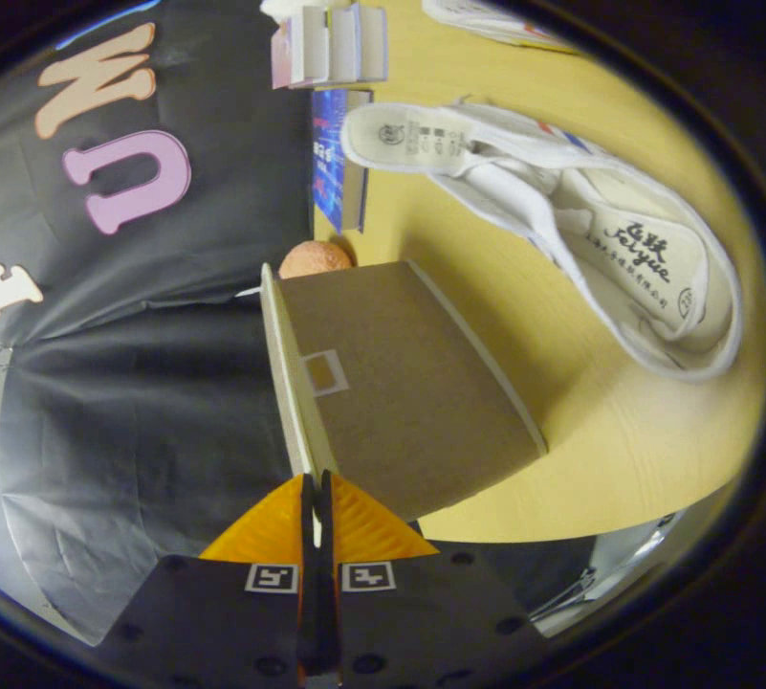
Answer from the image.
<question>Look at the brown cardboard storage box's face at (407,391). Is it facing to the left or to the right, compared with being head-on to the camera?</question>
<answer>right</answer>
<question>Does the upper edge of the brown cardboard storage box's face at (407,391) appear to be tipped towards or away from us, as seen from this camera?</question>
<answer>away</answer>
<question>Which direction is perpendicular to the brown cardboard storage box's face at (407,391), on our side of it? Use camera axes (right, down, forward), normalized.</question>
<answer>(0.16, -0.63, -0.76)</answer>
